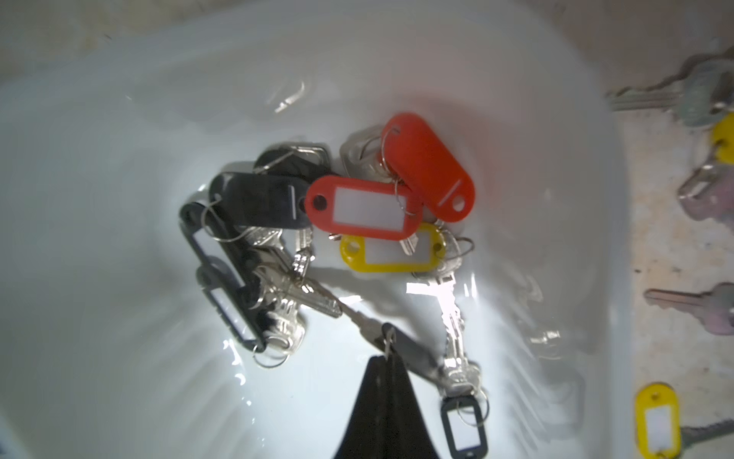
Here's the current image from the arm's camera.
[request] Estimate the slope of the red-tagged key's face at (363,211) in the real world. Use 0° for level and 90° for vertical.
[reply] 5°.
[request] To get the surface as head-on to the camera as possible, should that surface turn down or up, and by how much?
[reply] Turn it up by 8°.
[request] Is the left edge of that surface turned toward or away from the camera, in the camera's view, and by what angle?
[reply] Toward by 2°.
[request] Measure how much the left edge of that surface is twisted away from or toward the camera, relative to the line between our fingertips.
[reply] Toward by 5°.
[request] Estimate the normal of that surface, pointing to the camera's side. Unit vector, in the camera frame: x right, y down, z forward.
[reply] (0.05, 0.21, -0.98)
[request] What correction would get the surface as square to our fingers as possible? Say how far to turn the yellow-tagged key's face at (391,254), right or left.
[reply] Turn it left by 2°.
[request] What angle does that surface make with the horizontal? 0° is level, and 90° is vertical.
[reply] 1°.
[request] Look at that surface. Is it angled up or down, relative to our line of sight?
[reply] Down.
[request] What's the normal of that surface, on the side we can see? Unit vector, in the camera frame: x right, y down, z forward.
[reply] (0.00, 0.24, -0.97)
